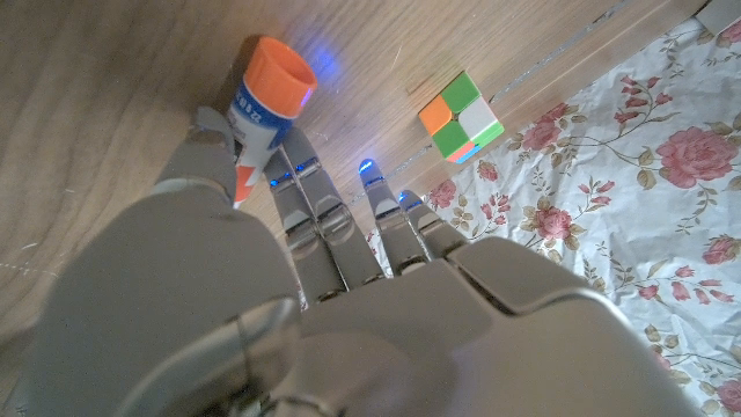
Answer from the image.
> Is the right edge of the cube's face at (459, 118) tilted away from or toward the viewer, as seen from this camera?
toward
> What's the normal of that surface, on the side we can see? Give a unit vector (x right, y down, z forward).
(-0.56, 0.05, -0.83)
